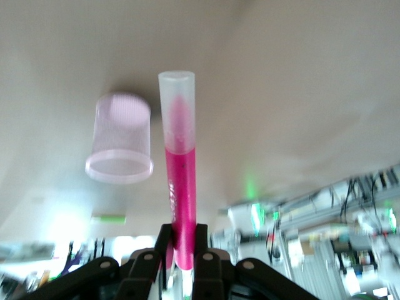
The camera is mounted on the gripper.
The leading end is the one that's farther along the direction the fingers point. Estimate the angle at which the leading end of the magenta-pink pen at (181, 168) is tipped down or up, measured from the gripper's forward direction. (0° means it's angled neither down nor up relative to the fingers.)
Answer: Down by 66 degrees
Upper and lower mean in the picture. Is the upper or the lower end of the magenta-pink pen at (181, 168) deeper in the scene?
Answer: Lower
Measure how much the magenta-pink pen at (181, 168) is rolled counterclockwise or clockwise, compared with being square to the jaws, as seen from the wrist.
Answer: 0 degrees
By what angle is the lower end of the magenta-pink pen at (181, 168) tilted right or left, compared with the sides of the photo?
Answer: Right by 3 degrees
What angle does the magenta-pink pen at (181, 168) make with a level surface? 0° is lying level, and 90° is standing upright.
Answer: 32 degrees
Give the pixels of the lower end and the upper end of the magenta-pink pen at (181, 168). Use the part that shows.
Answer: (186, 269) and (176, 70)
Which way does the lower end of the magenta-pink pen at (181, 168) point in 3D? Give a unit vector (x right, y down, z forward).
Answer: x=0.00, y=0.87, z=0.50
